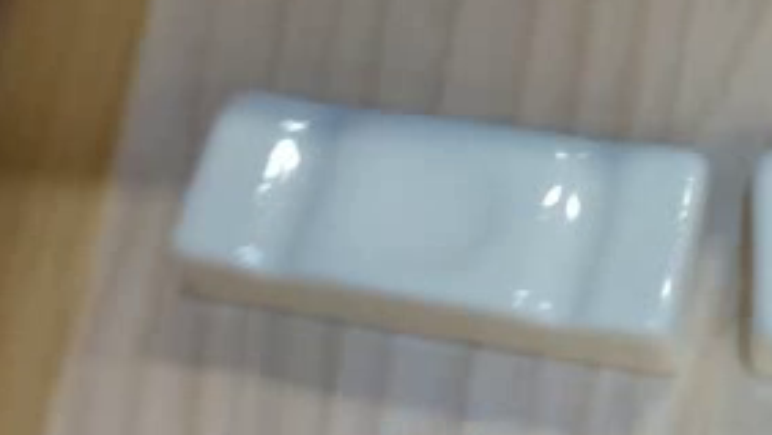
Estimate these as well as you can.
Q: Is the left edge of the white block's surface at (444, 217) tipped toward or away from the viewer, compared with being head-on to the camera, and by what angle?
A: 13 degrees away.
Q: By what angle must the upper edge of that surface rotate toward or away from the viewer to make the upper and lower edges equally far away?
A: Turn it 20 degrees toward the viewer.
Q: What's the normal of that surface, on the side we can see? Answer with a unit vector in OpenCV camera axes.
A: (-0.24, -0.34, -0.91)
